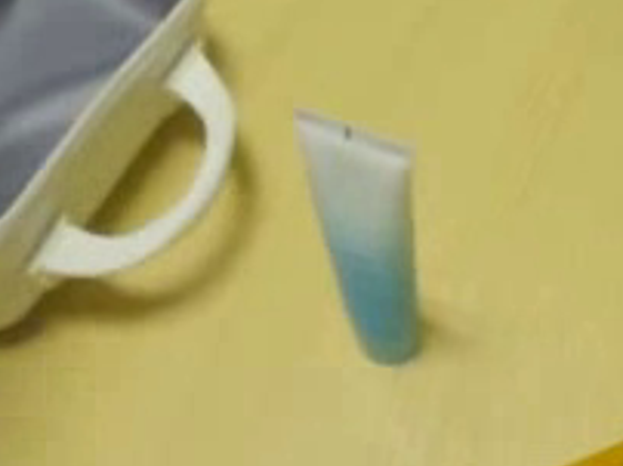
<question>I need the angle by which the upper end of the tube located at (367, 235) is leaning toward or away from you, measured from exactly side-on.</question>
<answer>44 deg toward me</answer>
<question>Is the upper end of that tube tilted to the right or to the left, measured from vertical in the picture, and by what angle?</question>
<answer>12 deg to the left</answer>
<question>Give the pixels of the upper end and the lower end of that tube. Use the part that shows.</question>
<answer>(342, 106) and (399, 363)</answer>
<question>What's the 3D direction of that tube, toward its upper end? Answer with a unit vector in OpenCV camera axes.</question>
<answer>x=-0.17, y=-0.72, z=-0.67</answer>
